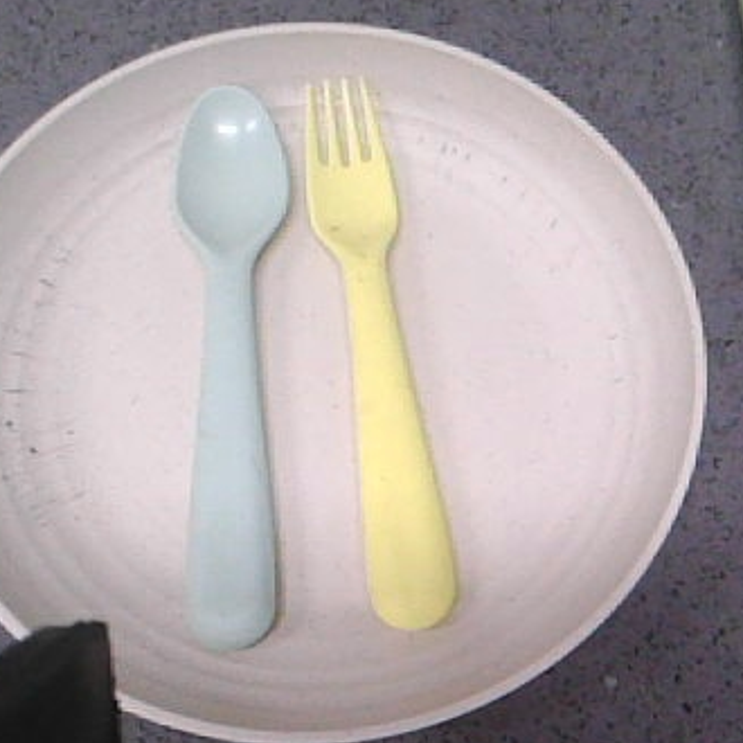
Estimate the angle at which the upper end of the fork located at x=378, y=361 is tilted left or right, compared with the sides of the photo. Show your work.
Ends: upper x=333, y=80; lower x=421, y=629
Result: Left by 9°
